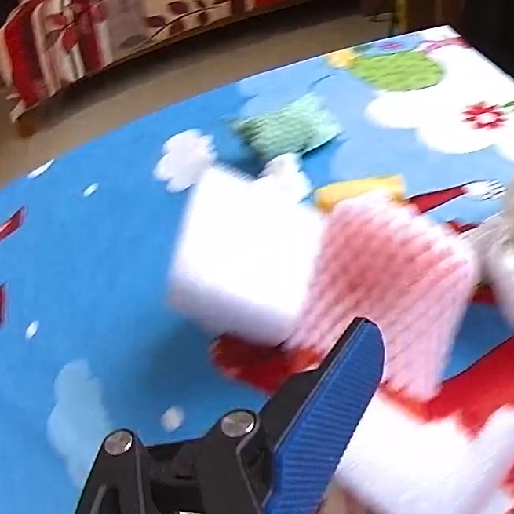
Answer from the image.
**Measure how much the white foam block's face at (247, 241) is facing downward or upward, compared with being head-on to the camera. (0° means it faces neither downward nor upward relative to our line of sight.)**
20° up

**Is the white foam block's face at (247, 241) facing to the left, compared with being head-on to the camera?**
nope

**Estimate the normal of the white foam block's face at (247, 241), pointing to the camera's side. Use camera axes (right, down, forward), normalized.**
x=0.29, y=-0.31, z=-0.91

